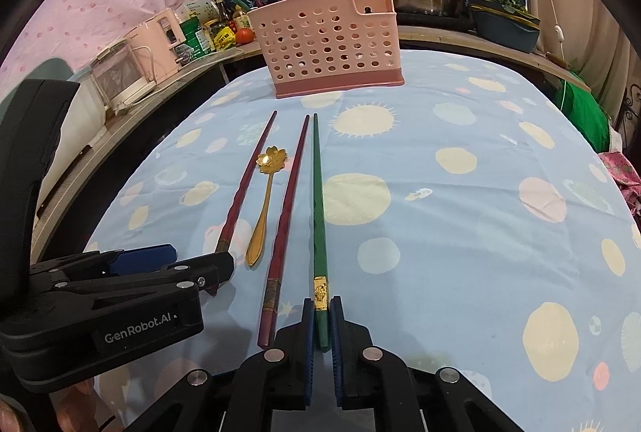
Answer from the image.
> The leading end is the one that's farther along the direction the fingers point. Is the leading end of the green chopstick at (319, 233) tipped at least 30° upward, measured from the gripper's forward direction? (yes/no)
yes
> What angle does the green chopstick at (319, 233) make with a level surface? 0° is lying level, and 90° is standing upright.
1°
